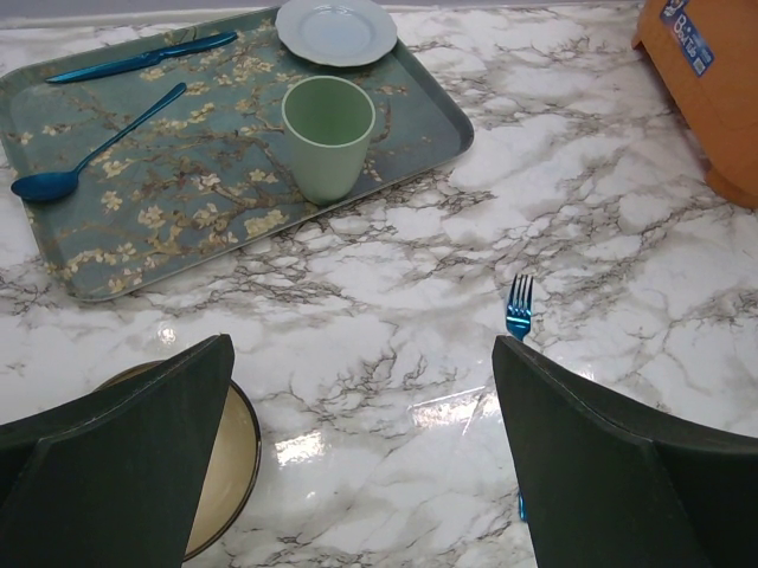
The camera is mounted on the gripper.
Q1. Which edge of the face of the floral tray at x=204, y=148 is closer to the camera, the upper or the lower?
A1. The lower edge.

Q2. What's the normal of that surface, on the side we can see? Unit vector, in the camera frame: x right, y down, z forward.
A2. [0.11, -0.45, -0.89]

